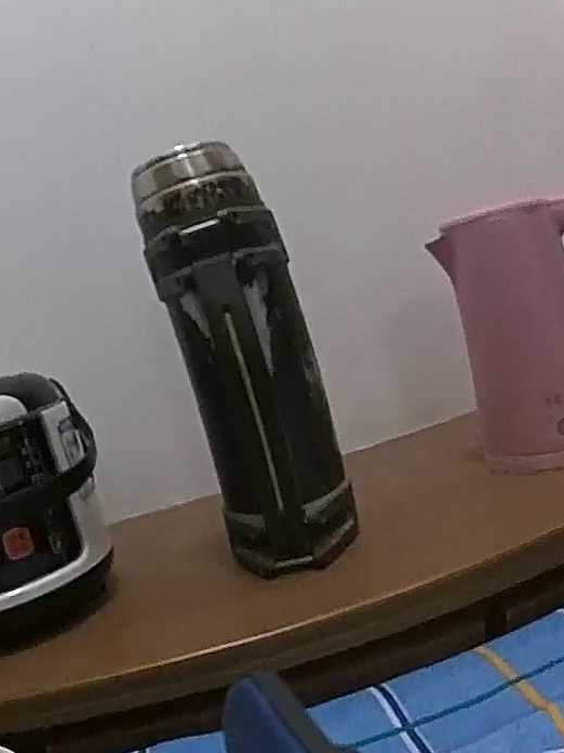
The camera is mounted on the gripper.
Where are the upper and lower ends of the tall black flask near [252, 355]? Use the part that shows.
[178, 145] and [301, 572]

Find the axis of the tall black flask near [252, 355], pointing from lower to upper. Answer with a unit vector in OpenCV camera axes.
x=-0.26, y=-0.96, z=-0.08

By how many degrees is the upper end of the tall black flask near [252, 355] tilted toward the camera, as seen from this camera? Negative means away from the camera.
2

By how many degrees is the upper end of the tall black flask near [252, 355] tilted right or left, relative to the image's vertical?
Left by 16 degrees.

